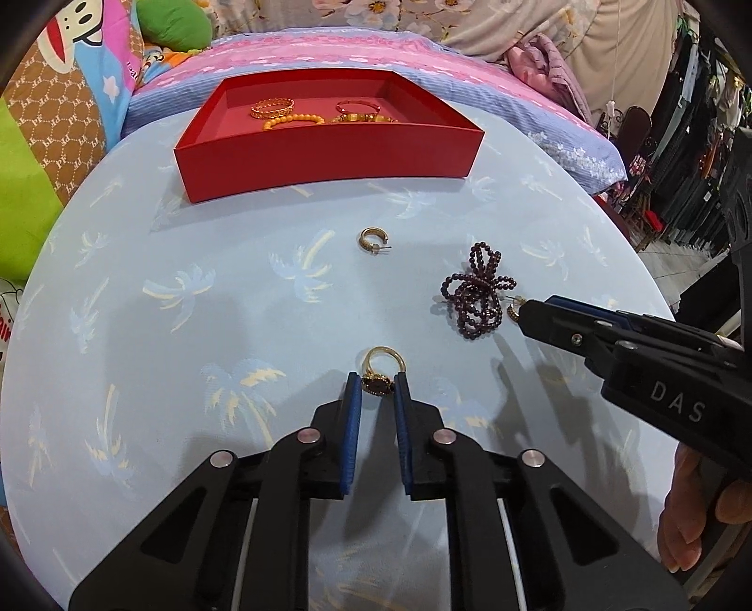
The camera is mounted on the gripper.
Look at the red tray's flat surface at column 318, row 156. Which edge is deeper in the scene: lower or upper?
Lower
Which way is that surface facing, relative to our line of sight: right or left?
Right
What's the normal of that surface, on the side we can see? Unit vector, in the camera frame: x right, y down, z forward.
(0.28, 0.84, -0.46)
